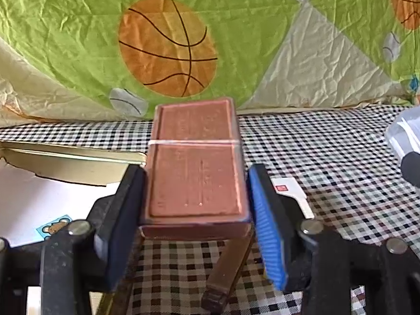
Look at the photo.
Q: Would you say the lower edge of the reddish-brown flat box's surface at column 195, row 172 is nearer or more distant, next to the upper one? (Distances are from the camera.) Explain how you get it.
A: Normal (right, down, forward): (-0.06, -0.64, -0.76)
Result: nearer
